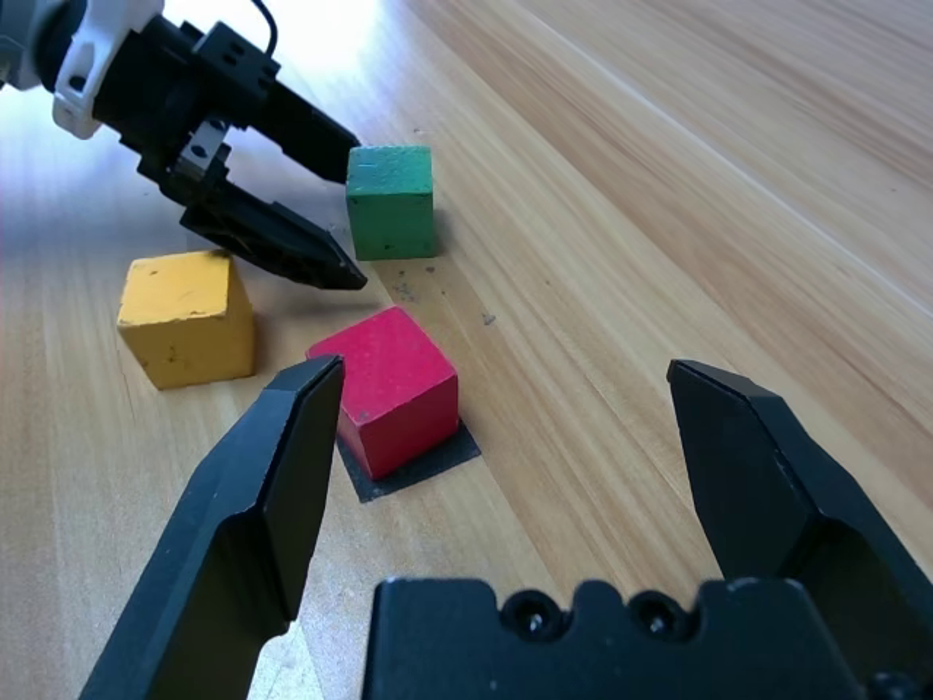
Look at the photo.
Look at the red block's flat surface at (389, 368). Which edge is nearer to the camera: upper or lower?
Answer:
The lower edge.
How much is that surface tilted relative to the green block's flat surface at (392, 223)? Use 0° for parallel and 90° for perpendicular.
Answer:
86°.
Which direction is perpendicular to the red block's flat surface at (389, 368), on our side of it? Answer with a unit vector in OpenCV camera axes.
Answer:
[0.00, -0.63, -0.78]
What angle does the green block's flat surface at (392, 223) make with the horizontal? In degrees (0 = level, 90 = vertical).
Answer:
86°.
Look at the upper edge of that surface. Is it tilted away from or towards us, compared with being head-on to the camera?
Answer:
Towards us.
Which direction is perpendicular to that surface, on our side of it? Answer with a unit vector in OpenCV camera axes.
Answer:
[0.09, 0.73, -0.68]
